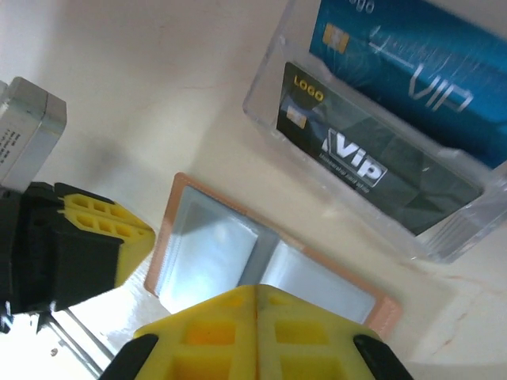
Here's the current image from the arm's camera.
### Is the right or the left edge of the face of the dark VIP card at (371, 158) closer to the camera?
the right edge

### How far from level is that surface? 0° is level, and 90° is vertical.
38°

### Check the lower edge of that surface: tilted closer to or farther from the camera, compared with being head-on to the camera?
farther

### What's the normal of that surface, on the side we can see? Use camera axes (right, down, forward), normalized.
(-0.66, 0.60, -0.45)

